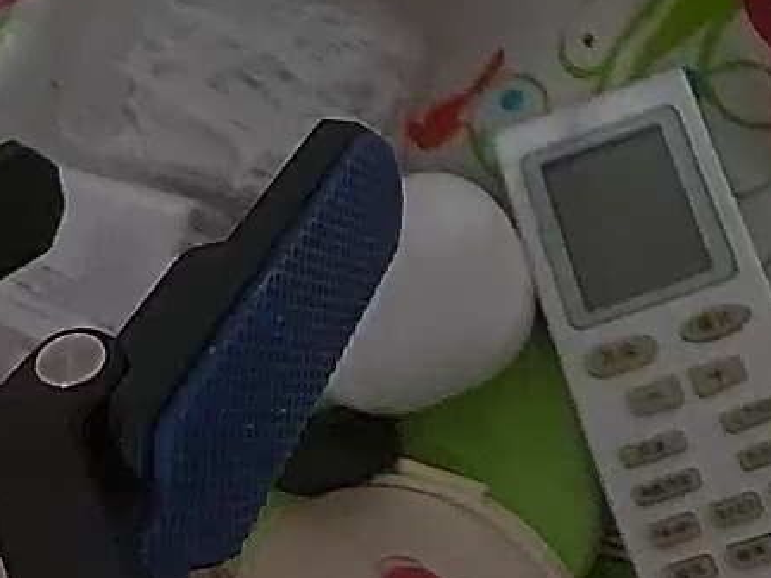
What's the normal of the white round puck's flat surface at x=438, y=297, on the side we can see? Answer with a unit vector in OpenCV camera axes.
(-0.35, -0.25, -0.90)
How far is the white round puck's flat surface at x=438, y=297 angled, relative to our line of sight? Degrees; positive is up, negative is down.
14
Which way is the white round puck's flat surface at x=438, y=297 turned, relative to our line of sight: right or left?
left
